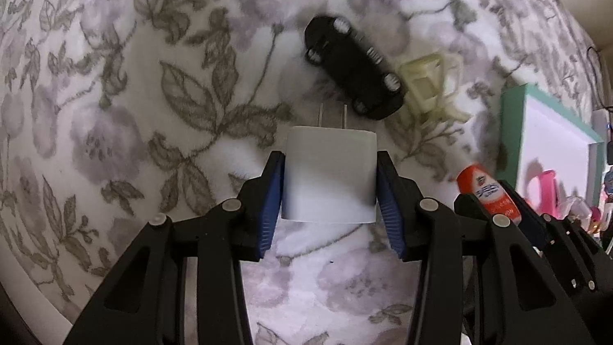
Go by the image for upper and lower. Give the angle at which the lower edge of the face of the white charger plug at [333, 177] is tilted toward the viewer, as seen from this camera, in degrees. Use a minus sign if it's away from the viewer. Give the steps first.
Normal (right, down, forward): [0.03, 0.12, -0.99]
Result: -8
